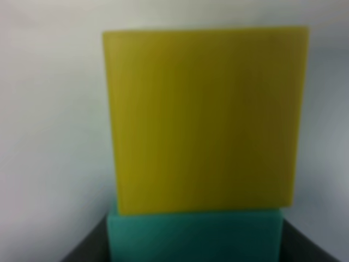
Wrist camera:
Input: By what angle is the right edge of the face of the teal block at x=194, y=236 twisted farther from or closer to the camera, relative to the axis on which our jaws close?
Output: 2° closer to the camera
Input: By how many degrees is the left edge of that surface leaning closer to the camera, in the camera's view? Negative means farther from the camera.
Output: 3
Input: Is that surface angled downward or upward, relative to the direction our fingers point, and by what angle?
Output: 7° upward
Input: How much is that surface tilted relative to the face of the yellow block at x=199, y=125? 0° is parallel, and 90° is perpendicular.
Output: 5°
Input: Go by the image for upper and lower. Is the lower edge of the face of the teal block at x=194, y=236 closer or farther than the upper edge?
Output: farther
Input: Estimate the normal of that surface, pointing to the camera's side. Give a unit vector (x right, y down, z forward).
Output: (0.00, 0.27, -0.96)
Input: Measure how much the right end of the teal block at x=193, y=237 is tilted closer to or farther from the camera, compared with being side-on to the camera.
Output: 3° farther from the camera
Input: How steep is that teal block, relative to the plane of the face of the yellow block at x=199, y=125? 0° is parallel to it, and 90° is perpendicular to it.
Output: 3°
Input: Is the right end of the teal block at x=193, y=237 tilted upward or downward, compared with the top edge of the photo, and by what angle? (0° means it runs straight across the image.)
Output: 0°
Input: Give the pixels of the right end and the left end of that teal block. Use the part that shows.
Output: x=284, y=238 and x=106, y=236
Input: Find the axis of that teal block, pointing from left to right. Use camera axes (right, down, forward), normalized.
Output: (1.00, 0.01, 0.00)
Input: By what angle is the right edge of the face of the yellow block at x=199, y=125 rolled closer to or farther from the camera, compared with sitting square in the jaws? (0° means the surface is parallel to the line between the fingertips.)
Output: 1° farther from the camera
